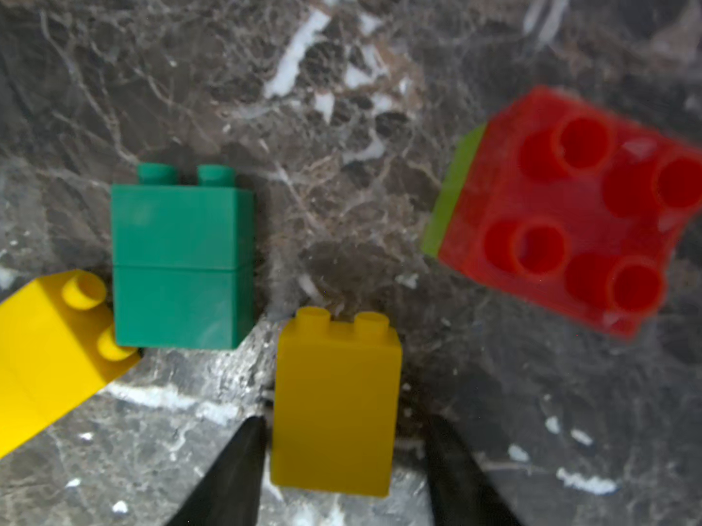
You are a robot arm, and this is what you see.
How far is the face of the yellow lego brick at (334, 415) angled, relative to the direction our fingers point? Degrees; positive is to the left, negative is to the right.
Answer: 4
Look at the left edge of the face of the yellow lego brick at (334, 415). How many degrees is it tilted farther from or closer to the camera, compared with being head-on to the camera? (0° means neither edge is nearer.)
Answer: 6 degrees farther from the camera
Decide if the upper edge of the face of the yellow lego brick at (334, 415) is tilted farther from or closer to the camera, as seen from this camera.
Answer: closer to the camera
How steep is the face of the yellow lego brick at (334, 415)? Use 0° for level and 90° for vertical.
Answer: 5 degrees
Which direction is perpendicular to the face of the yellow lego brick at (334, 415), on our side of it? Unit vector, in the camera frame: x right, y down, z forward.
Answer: (-0.04, 0.08, -1.00)
